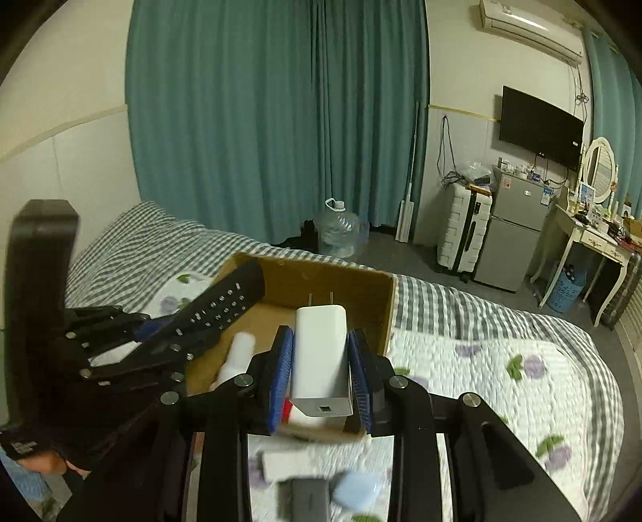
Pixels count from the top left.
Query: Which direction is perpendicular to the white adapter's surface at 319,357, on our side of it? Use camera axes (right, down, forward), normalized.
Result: [0.08, -0.66, -0.74]
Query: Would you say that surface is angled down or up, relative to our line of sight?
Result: Up
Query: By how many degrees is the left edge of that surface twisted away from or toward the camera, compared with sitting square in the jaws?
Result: 5 degrees toward the camera
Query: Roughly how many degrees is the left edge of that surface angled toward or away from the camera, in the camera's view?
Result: 5 degrees toward the camera
